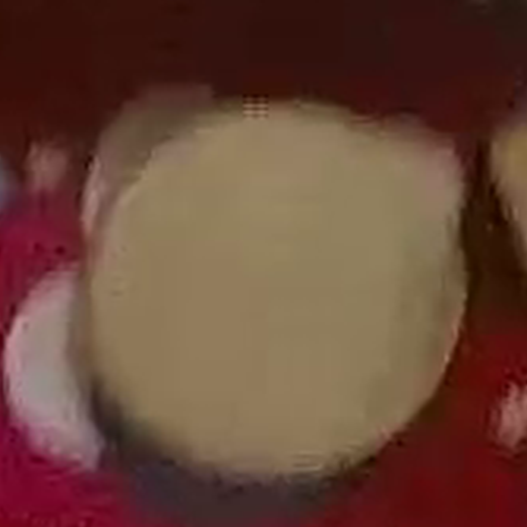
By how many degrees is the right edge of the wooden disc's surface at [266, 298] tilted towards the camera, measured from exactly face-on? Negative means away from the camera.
-10
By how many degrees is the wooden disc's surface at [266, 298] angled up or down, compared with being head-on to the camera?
Down by 3°.
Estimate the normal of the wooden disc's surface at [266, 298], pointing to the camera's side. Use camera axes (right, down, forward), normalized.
x=0.18, y=0.04, z=-0.98
